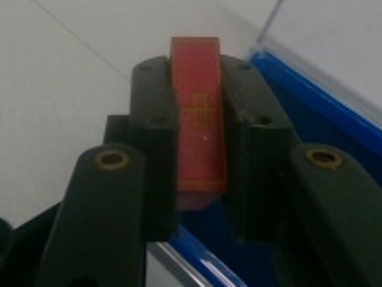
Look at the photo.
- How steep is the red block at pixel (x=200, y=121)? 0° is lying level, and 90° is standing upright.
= 4°
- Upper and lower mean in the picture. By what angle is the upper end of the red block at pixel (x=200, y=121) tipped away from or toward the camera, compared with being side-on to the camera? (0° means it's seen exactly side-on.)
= 18° away from the camera
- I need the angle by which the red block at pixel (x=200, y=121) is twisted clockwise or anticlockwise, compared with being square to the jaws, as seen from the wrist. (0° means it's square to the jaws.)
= 2° anticlockwise
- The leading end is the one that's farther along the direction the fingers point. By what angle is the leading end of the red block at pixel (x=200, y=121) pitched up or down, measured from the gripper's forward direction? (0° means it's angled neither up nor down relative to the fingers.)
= 47° up
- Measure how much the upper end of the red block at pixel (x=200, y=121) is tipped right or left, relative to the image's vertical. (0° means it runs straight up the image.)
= 4° left
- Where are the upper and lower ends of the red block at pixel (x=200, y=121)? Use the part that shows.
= (x=194, y=37) and (x=206, y=209)
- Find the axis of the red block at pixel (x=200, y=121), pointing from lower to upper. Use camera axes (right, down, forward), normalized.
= x=-0.05, y=-0.97, z=0.25
